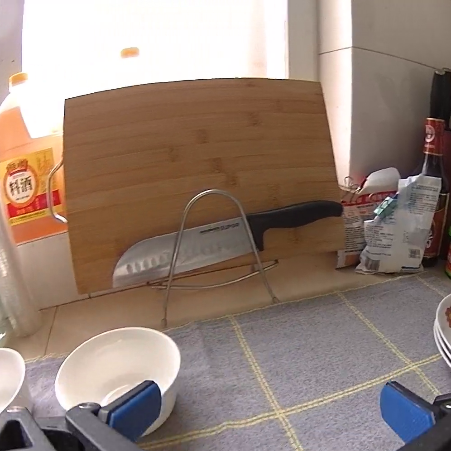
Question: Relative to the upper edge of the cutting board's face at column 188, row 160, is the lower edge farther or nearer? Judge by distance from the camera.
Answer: Nearer.

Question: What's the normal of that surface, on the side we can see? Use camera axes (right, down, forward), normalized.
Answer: (0.20, -0.09, -0.98)

